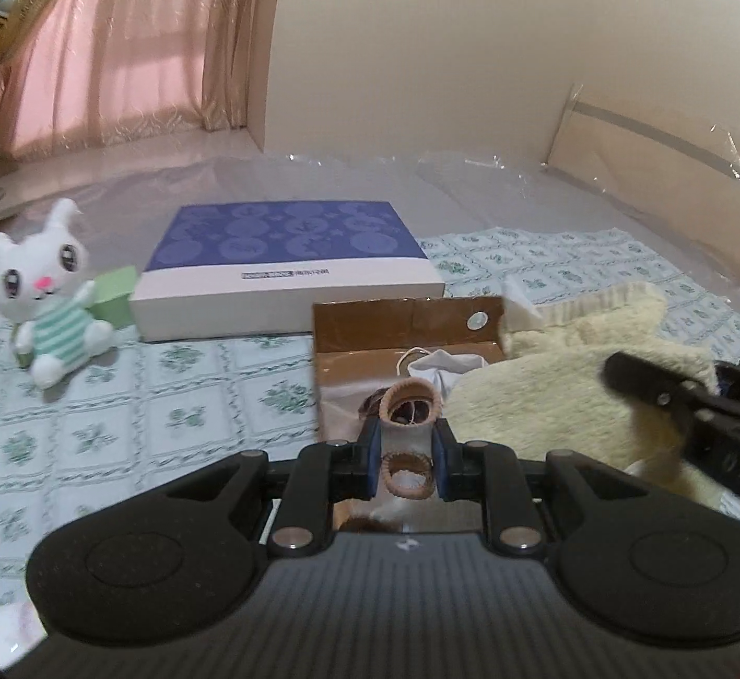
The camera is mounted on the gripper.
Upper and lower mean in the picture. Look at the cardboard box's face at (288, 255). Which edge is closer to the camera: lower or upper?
lower
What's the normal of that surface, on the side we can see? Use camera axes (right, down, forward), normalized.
x=0.08, y=-0.77, z=-0.64
